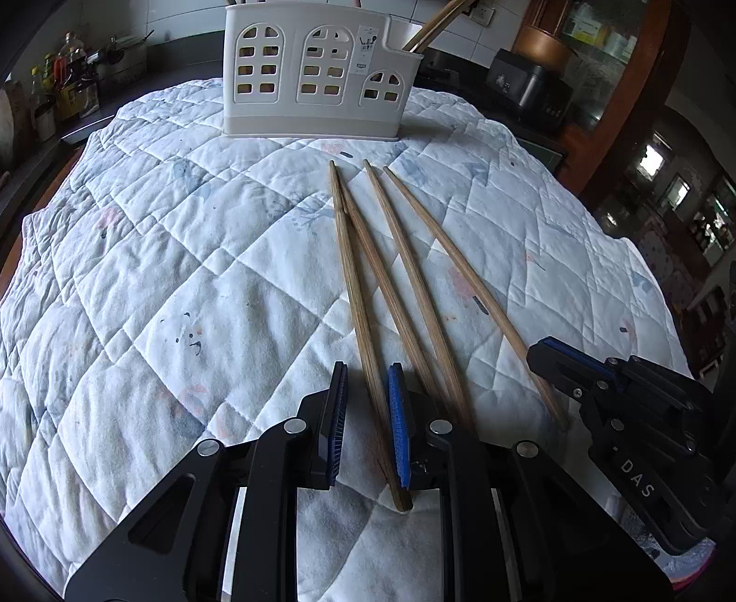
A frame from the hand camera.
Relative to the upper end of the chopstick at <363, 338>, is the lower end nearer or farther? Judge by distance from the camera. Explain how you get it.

Ends: lower <400, 512>; upper <330, 161>
Axis, upper to lower (right, down, forward): (0.18, 0.84, -0.51)
Result: Nearer

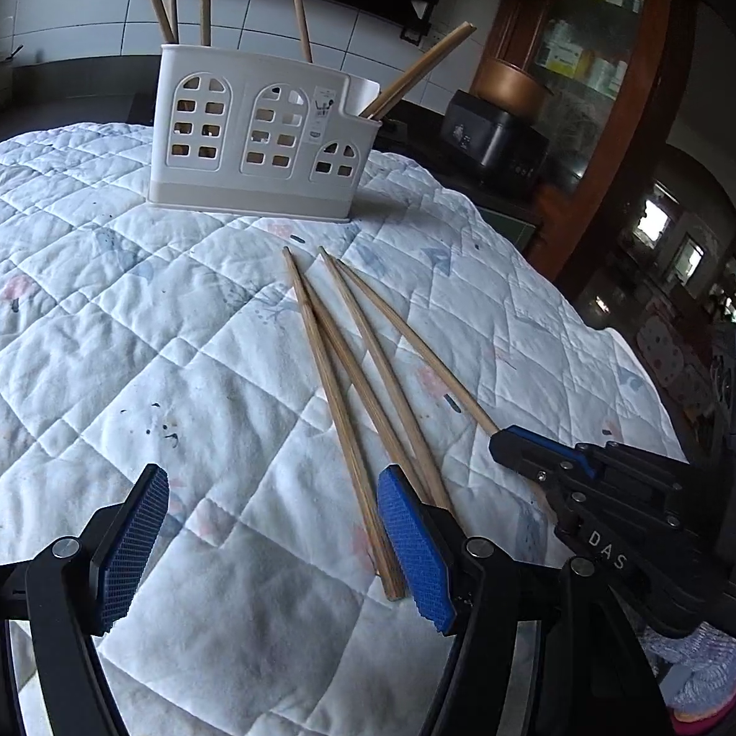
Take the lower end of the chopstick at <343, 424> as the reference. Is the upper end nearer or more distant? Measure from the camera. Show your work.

Ends: upper <284, 248>; lower <394, 600>
Axis, lower to upper (right, down, forward): (-0.32, -0.76, 0.57)
Result: More distant

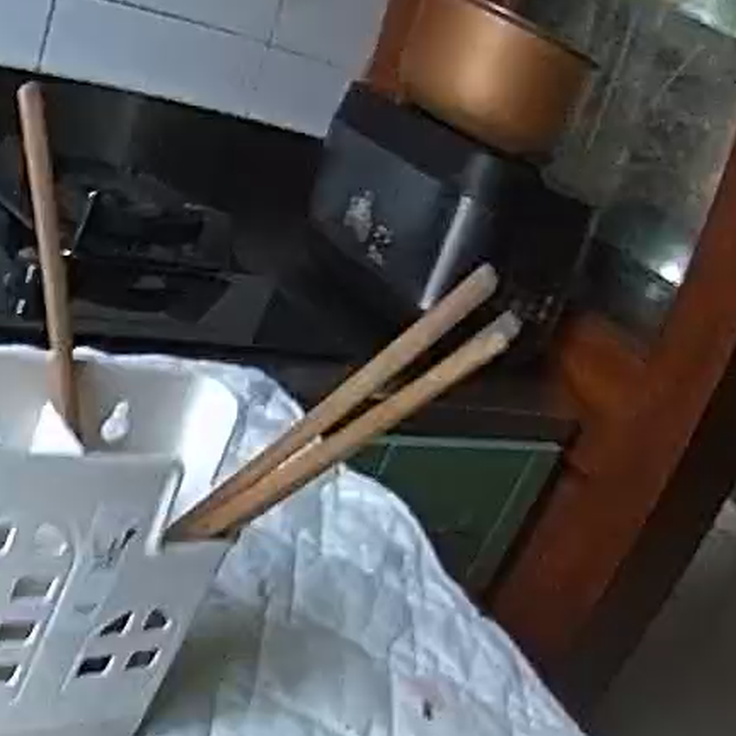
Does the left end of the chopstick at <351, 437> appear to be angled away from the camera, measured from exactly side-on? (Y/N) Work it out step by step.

Ends: left <175, 547>; right <521, 322>
Axis, right to left (right, down, forward): (-0.80, 0.53, 0.30)
Result: Y

